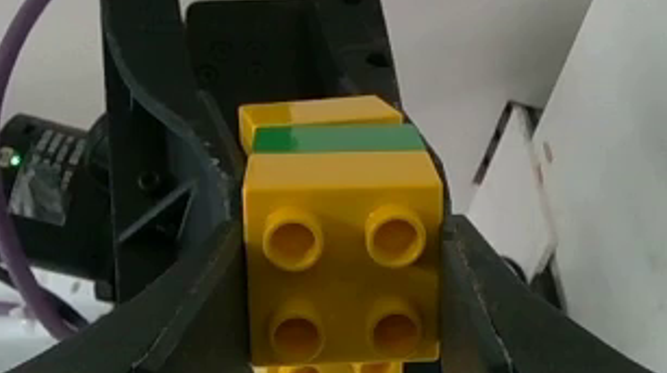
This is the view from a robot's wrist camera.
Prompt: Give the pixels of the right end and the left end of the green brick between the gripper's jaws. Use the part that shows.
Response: (x=422, y=137) and (x=252, y=140)

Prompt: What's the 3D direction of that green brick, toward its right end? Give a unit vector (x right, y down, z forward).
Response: [1.00, -0.02, -0.04]

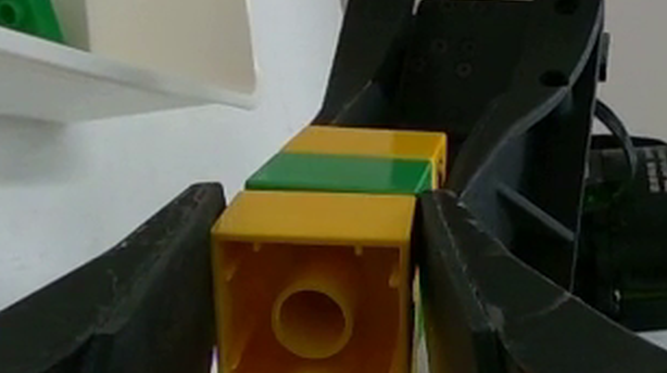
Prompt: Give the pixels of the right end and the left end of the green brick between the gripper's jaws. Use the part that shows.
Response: (x=431, y=177) and (x=246, y=171)

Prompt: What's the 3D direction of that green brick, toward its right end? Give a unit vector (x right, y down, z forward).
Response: [0.99, 0.03, -0.15]

